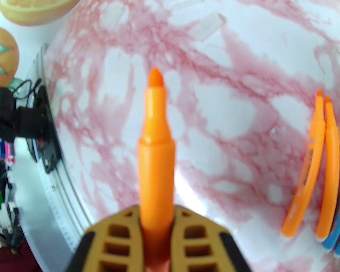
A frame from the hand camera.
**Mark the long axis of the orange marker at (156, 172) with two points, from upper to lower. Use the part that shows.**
(156, 68) and (157, 271)

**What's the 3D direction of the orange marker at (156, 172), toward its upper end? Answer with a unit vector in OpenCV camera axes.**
x=0.01, y=-0.99, z=-0.16

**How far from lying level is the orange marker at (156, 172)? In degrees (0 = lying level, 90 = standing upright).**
12 degrees

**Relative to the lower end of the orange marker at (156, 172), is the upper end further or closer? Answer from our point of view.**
closer

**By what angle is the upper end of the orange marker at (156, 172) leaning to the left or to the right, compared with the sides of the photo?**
0 degrees

